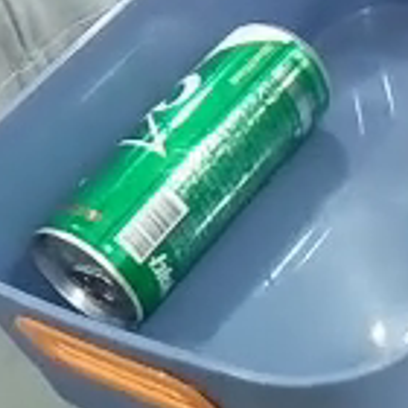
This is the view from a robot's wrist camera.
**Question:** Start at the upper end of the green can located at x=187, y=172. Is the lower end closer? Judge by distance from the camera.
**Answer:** Yep

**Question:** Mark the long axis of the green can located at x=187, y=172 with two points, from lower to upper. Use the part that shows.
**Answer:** x=73, y=306 and x=304, y=42

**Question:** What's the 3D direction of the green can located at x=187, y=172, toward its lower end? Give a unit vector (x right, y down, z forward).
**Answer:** (-0.57, 0.68, -0.46)

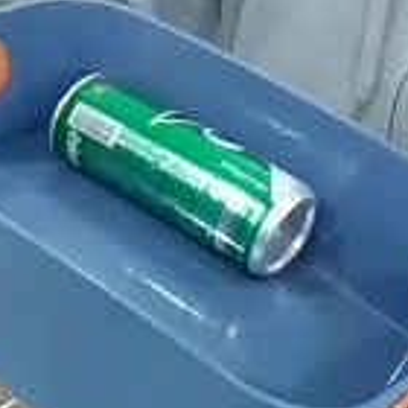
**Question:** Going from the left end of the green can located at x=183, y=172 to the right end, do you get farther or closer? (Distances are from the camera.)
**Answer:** Closer

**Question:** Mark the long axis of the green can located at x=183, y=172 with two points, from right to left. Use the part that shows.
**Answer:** x=306, y=241 and x=57, y=107

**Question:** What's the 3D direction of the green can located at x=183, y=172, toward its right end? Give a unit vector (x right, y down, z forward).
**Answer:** (0.79, 0.45, -0.42)

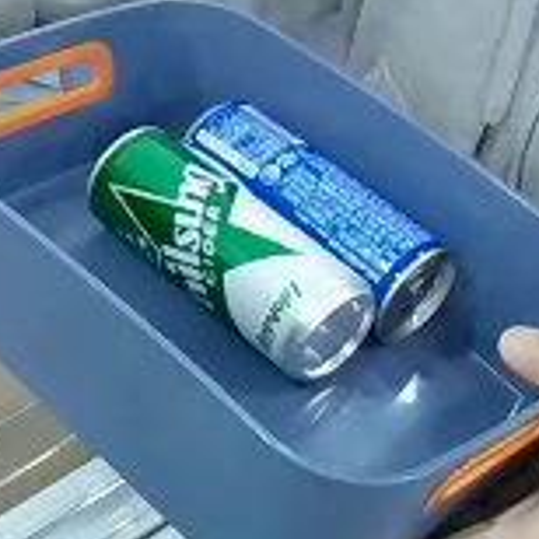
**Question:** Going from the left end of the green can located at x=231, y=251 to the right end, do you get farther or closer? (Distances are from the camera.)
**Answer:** Closer

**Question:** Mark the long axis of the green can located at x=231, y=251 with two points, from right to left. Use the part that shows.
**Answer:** x=355, y=352 and x=103, y=154

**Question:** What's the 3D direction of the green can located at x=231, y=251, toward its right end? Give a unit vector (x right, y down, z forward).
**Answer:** (0.69, 0.55, -0.47)

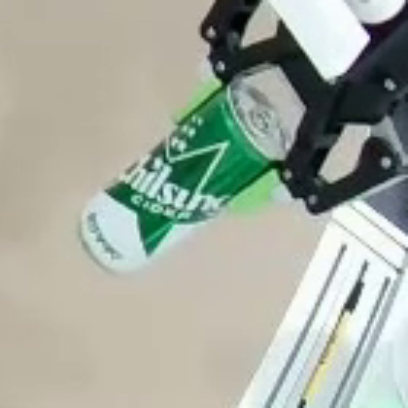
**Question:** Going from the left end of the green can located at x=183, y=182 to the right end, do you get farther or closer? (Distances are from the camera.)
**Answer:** Closer

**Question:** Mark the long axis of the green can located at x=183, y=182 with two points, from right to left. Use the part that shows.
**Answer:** x=274, y=107 and x=91, y=256

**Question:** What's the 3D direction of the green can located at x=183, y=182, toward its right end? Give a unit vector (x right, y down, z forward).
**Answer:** (0.70, -0.53, -0.48)

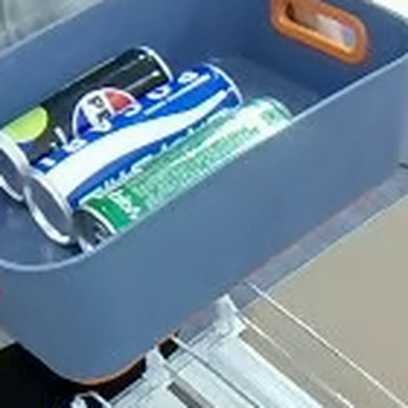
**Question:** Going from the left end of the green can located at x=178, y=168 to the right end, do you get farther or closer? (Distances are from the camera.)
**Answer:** Farther

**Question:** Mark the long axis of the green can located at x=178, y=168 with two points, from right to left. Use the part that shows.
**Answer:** x=283, y=103 and x=75, y=236

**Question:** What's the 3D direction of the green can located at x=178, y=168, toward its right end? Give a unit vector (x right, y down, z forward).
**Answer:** (0.74, -0.50, 0.44)

